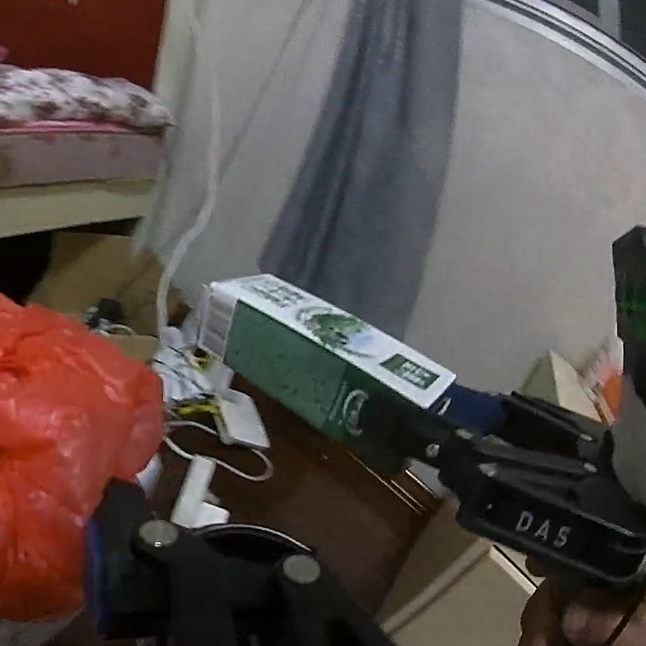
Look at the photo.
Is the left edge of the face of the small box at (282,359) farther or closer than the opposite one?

farther

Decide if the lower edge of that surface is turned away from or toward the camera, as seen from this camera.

away

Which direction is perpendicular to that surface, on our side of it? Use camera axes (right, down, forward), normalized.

x=-0.47, y=0.15, z=-0.87

